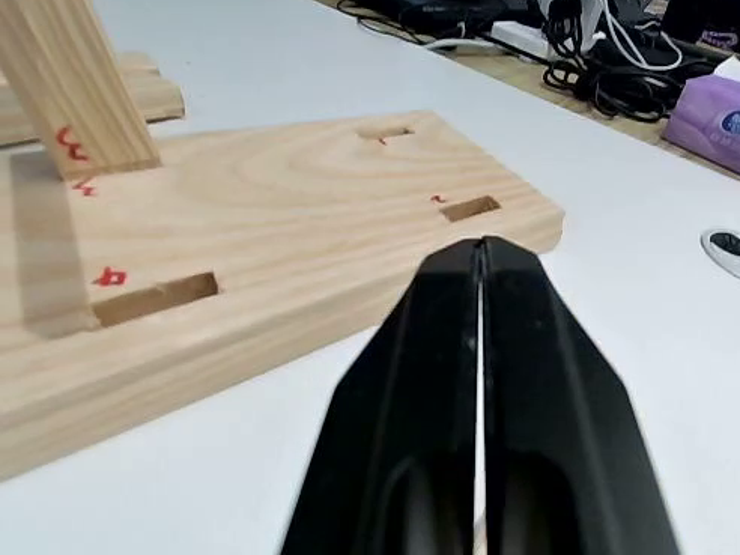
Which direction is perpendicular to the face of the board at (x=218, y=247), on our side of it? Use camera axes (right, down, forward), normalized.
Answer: x=0.05, y=-0.72, z=-0.69
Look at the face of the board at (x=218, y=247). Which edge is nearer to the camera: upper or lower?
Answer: the lower edge
